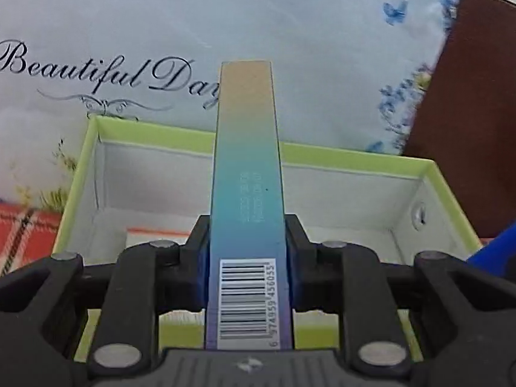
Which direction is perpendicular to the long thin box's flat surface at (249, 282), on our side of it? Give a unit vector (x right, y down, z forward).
(-0.02, -0.76, -0.65)

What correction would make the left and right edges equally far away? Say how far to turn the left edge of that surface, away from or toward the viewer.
Turn it 2 deg toward the viewer.

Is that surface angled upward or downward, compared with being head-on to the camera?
Up.

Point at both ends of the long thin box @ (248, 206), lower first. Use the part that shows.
(248, 350) and (247, 61)

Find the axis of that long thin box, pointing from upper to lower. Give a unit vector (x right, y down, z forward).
(0.02, 0.71, -0.70)

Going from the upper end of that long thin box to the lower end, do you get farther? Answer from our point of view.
No.

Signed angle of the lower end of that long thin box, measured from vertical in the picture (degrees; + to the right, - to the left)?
0

